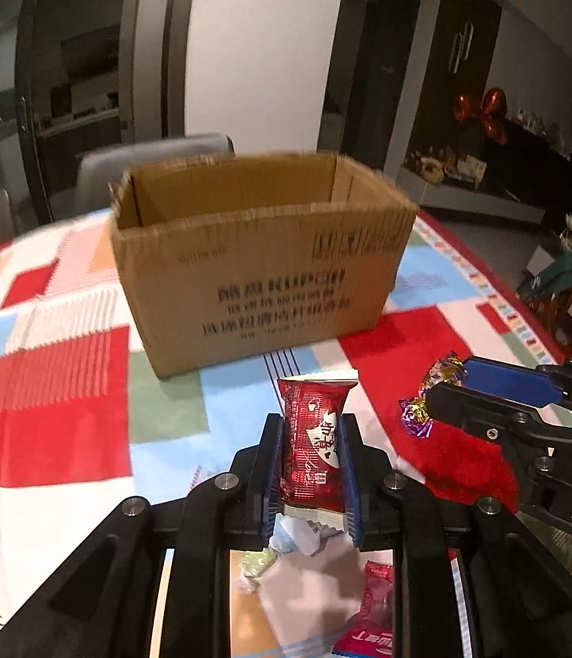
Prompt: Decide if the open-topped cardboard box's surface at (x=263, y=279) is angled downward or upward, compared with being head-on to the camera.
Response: down

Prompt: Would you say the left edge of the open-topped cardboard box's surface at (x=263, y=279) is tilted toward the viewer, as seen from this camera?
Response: yes

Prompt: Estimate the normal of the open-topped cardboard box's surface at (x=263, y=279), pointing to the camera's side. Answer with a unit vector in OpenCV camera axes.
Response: x=0.33, y=0.72, z=-0.61

